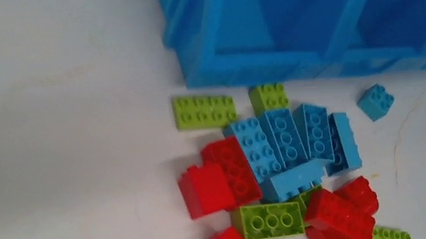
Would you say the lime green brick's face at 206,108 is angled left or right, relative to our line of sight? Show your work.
Normal (right, down, forward): x=0.40, y=-0.40, z=-0.83
Result: right
